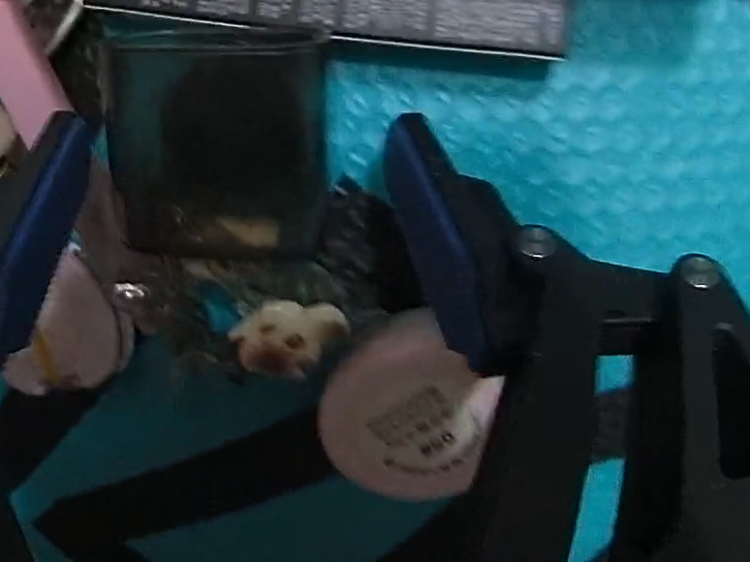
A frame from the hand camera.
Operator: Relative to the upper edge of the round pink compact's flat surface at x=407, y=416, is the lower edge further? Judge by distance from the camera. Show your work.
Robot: Normal (right, down, forward): [-0.12, 0.26, -0.96]
Result: yep
